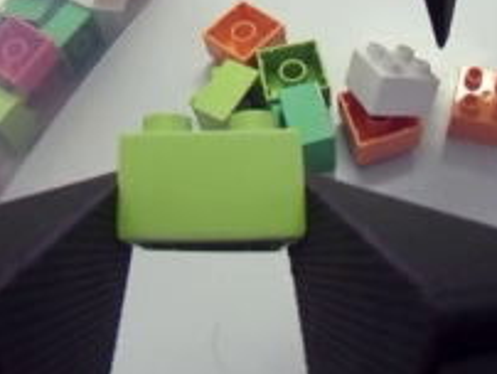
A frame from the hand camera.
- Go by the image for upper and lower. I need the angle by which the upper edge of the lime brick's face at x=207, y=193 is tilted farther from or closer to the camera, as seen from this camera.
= Farther from the camera by 7°
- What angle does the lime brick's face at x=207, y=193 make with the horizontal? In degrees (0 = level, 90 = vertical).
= 19°
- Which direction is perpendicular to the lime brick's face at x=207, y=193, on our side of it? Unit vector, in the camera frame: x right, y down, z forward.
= x=-0.01, y=-0.13, z=-0.99
